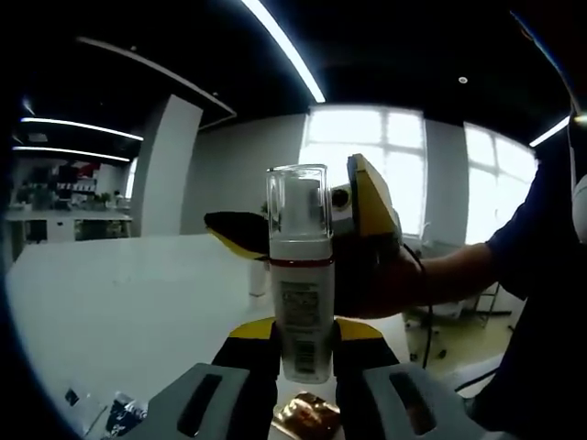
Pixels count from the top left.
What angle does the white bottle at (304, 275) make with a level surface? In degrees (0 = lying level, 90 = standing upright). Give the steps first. Ends: lower (309, 383); upper (300, 165)
Axis, upper to lower (right, down, forward): [0.04, 1.00, 0.04]
Up: [0.12, -0.99, -0.02]
Result: 80 degrees
